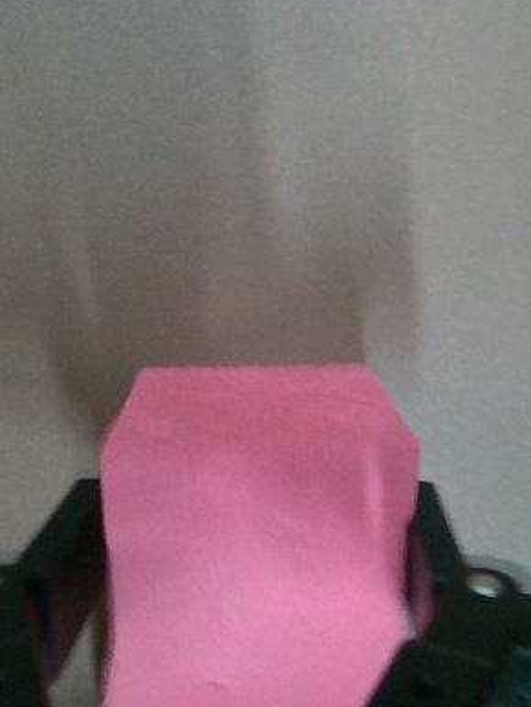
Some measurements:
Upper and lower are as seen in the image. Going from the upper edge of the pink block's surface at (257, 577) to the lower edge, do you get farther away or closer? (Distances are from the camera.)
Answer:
Farther away
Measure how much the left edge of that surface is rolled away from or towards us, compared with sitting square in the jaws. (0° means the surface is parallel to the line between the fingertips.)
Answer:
5 degrees towards us
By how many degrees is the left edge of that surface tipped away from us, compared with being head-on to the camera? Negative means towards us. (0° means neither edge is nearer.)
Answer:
-2
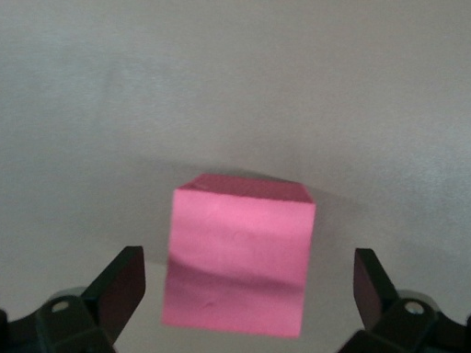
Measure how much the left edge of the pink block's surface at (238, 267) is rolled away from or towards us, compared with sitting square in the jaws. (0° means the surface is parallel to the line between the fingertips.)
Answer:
0 degrees
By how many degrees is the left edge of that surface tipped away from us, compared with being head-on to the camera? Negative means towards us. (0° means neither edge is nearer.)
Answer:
6
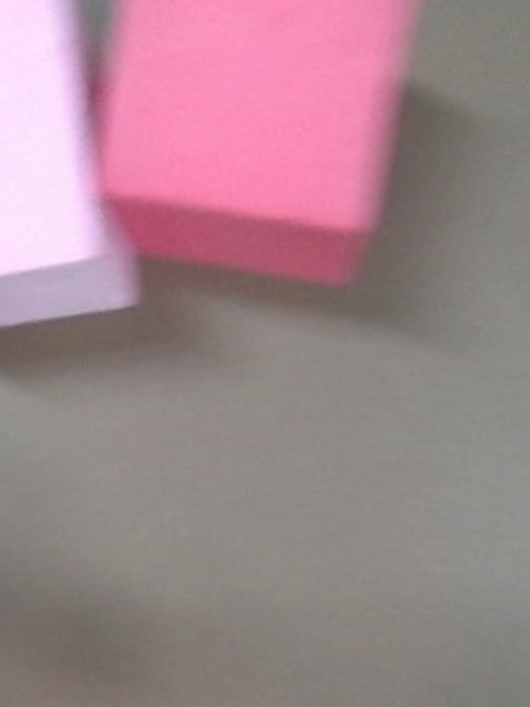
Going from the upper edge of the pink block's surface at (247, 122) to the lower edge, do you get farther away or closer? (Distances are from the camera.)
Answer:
Closer
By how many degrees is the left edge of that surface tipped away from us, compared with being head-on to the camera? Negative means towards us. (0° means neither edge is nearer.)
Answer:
2
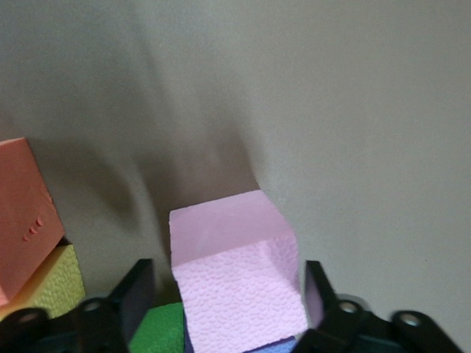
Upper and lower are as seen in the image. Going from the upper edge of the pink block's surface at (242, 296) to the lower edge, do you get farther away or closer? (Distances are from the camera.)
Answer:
Farther away
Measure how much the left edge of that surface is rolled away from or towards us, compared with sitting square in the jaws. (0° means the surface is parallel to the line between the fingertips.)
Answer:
14 degrees towards us
